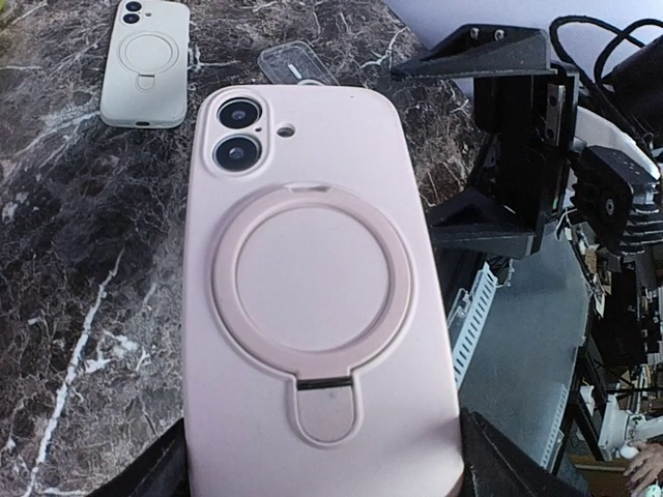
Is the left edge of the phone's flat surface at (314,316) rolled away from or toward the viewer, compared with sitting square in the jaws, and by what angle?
7 degrees toward

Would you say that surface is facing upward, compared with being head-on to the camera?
Yes

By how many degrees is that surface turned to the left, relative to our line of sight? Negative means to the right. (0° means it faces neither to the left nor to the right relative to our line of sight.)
-4

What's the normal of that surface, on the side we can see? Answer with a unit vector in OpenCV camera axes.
(0.12, -0.36, -0.92)

